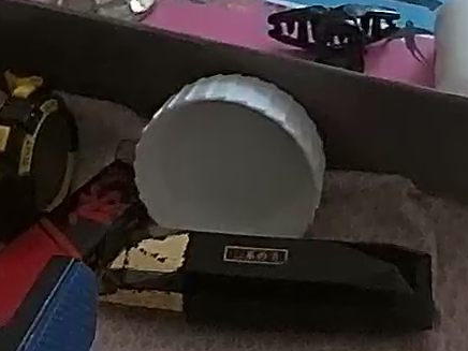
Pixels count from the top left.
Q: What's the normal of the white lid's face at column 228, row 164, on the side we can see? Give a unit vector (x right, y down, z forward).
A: x=-0.21, y=0.45, z=-0.87
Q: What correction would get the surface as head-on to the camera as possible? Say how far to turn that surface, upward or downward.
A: turn it upward by 26 degrees
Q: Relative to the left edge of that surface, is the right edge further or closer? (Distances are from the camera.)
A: closer
